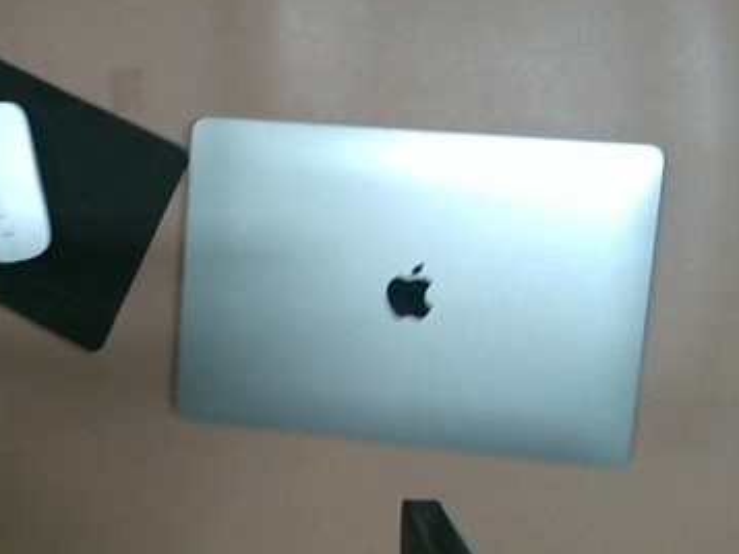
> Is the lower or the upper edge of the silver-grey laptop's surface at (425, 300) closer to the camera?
Upper
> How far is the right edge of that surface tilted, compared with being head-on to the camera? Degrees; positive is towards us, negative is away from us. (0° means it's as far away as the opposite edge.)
-6
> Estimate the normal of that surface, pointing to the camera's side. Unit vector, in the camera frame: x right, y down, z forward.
x=0.04, y=0.16, z=-0.99
